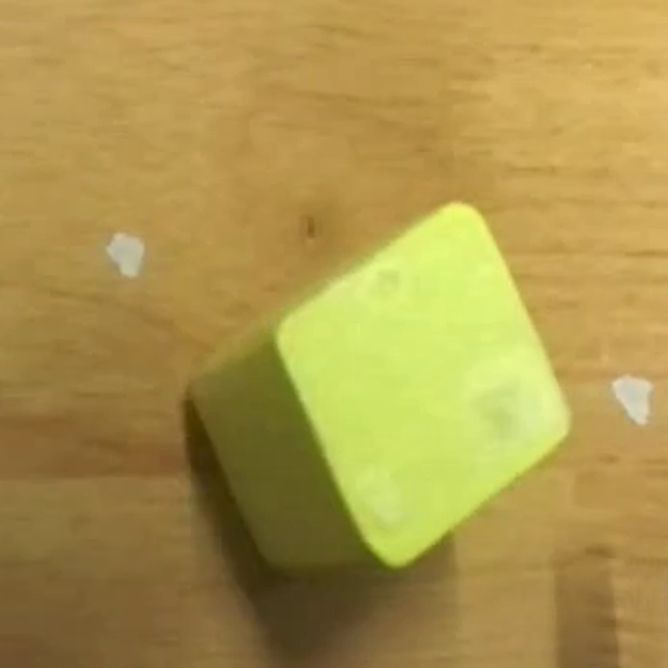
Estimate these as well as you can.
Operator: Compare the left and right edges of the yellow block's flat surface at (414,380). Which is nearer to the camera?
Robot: the left edge
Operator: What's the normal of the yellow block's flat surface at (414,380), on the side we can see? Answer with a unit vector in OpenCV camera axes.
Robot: x=0.39, y=-0.15, z=-0.91
